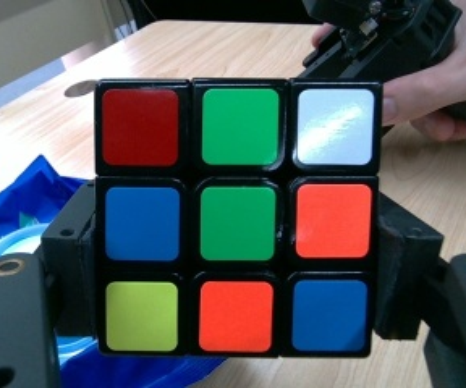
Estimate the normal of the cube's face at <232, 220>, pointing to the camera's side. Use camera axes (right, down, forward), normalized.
[0.09, 0.04, -0.99]

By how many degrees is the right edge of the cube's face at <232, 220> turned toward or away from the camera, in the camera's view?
5 deg away from the camera

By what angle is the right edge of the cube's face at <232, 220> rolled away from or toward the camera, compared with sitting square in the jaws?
2 deg toward the camera

